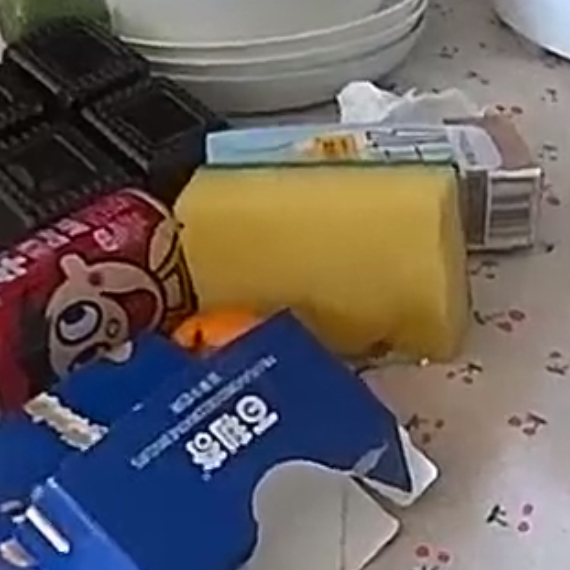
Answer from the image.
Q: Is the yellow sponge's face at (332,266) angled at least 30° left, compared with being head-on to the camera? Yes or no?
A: No.
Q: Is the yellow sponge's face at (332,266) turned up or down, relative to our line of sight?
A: Down.
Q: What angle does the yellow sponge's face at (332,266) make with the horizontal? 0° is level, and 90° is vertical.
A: 86°.
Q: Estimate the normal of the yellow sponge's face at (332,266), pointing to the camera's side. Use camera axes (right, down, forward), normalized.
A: [-0.24, 0.52, -0.82]
